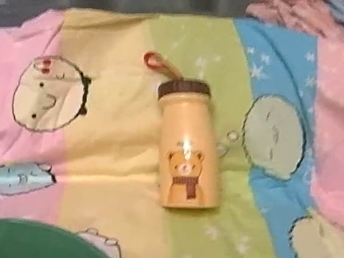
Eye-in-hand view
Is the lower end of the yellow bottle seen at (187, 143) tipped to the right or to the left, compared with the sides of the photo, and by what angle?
to the right by 3°
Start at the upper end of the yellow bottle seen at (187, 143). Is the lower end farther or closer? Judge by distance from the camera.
closer
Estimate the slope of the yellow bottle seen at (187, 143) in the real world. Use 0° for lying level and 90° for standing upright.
51°
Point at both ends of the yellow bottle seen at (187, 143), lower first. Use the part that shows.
(189, 208) and (182, 79)
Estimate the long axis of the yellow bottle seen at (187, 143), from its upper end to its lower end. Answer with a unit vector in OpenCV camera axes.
[0.03, 0.97, -0.25]
